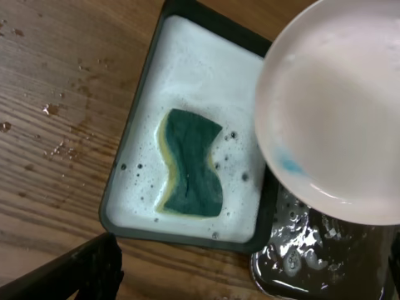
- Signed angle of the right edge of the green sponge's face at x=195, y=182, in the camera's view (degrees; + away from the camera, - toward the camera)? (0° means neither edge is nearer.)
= 8
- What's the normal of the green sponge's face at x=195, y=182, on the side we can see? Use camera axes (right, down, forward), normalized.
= (0.15, -0.19, -0.97)
